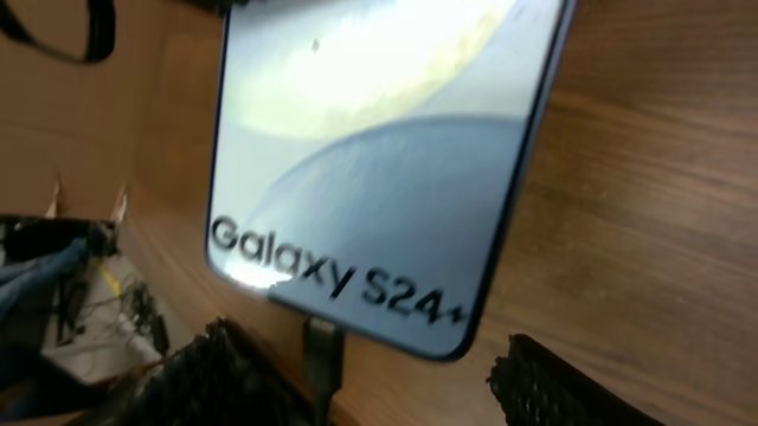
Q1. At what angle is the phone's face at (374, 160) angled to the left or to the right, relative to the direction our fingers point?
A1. Left by 20°.

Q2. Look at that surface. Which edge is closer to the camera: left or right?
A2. Right.

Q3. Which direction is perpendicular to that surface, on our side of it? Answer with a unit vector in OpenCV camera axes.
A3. x=-0.33, y=0.12, z=-0.94

